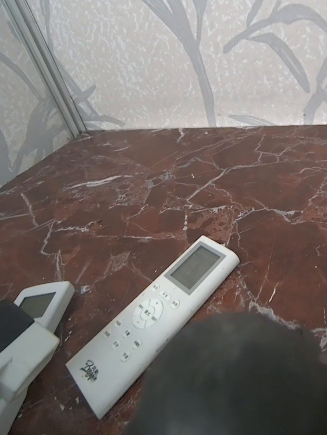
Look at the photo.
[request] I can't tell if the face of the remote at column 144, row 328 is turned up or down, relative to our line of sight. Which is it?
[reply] up
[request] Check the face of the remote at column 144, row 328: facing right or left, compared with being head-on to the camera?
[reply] left
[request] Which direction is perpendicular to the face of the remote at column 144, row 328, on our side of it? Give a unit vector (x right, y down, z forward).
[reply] (-0.32, -0.76, -0.57)
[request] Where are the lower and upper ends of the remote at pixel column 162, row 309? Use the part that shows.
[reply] column 81, row 395 and column 225, row 242
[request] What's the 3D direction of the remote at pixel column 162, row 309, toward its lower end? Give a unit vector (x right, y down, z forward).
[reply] (-0.73, 0.58, -0.36)
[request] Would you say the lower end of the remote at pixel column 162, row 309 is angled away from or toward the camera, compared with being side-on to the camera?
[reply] toward
